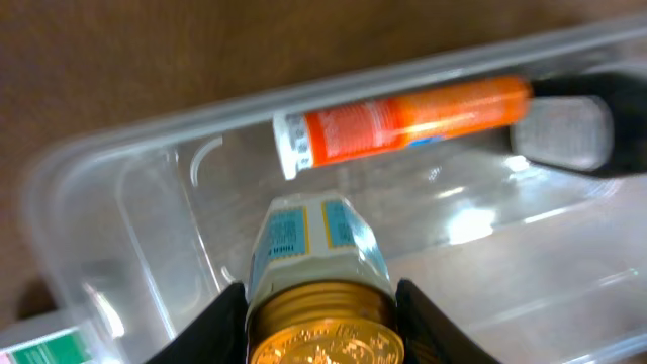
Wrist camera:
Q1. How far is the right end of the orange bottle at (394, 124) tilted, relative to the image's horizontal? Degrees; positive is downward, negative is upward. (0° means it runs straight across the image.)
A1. -11

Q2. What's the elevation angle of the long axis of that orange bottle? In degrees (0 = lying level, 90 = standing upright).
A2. 3 degrees

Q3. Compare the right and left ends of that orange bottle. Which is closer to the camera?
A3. the left end

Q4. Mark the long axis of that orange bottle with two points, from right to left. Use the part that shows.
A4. (531, 96) and (277, 147)

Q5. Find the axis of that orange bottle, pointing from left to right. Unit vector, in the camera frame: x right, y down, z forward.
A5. (0.96, -0.22, 0.16)

